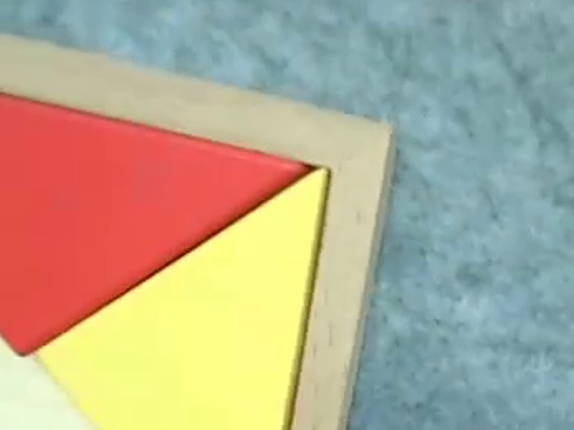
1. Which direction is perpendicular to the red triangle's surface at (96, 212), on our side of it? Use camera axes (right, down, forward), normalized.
[-0.31, 0.12, -0.94]
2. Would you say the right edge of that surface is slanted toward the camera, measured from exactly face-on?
yes
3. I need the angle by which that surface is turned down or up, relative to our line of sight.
down by 9 deg
